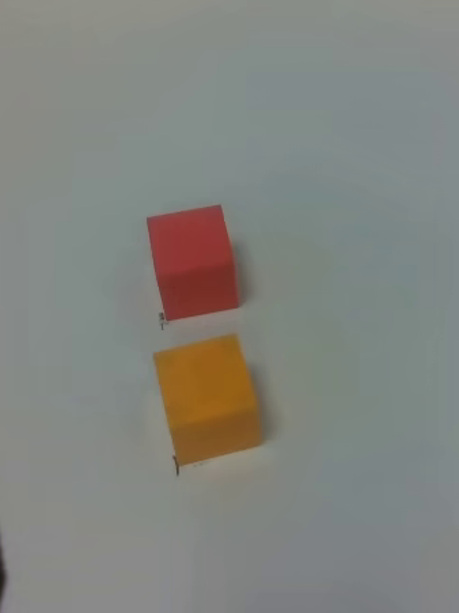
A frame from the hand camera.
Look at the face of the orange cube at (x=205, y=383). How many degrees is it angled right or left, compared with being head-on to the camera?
left by 3 degrees
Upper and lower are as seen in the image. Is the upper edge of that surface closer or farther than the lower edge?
farther
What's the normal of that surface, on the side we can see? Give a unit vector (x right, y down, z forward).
(-0.02, -0.60, -0.80)
